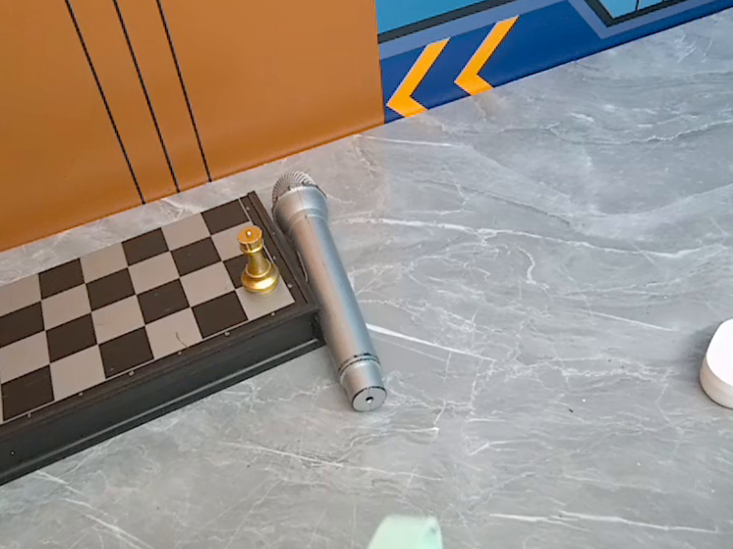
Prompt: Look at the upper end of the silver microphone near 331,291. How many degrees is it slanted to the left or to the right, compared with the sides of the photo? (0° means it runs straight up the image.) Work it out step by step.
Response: Ends: upper 290,172; lower 372,409
Result: 19° to the left

